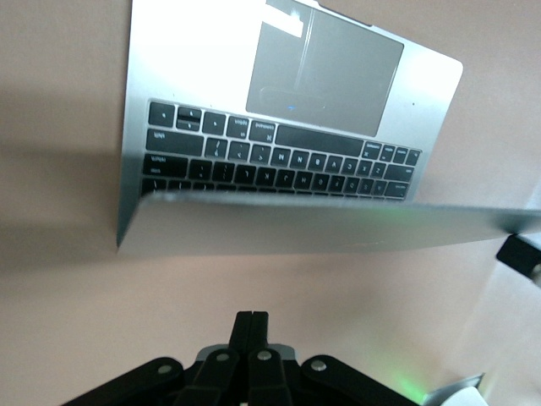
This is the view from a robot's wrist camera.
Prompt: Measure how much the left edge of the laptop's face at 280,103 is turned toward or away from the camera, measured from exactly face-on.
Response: toward by 26 deg

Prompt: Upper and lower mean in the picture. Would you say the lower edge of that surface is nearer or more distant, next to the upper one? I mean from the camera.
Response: more distant

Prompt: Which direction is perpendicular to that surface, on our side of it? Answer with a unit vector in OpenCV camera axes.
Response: x=0.40, y=0.38, z=-0.83

